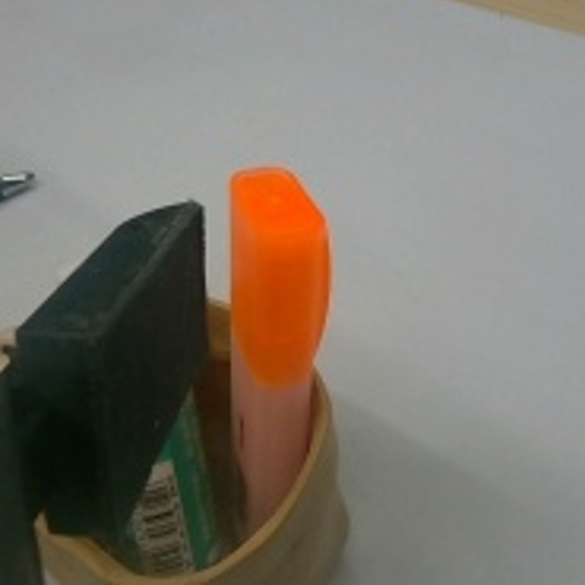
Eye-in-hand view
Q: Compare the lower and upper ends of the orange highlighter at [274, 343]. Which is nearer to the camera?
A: the upper end
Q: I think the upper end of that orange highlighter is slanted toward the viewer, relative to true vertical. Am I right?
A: no
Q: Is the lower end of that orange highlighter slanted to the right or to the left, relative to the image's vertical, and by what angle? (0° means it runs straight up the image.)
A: to the left by 3 degrees
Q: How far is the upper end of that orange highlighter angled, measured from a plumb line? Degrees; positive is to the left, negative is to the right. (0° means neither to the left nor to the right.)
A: -11
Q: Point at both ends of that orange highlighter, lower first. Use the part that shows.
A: [265, 535] and [282, 169]
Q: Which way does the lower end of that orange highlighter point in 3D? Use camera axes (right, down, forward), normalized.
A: (-0.04, 0.78, 0.63)
